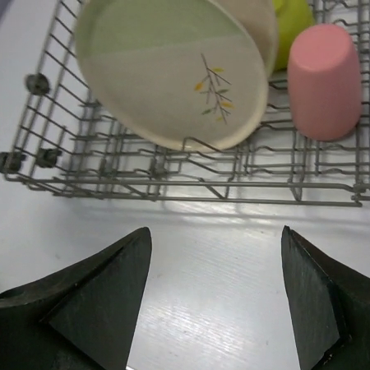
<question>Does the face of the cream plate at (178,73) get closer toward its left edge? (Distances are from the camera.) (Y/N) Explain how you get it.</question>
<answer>Normal (right, down, forward): (-0.31, 0.79, -0.53)
Result: N</answer>
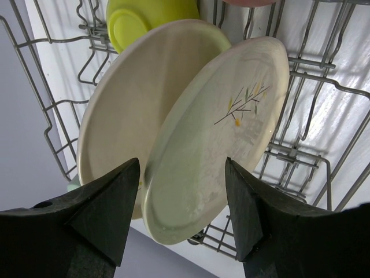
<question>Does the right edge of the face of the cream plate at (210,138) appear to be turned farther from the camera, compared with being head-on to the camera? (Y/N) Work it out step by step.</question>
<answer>Normal (right, down, forward): (0.71, 0.46, -0.53)
Result: Y</answer>
